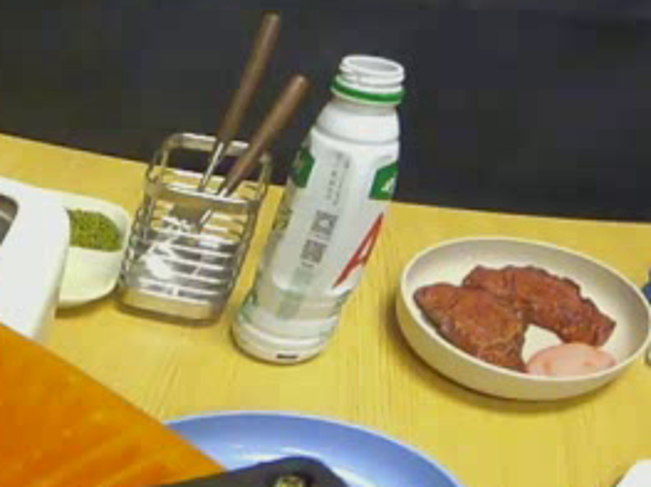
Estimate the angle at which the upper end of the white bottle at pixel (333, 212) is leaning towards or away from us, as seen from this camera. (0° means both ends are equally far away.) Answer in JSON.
{"direction": "towards", "degrees": 21}

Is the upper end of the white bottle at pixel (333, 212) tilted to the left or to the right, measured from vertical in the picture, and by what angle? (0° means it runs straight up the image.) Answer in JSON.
{"direction": "right", "degrees": 19}

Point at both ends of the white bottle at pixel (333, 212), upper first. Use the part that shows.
(377, 56) and (269, 361)

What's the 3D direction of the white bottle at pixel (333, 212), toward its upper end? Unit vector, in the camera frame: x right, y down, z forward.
(0.26, -0.89, -0.38)

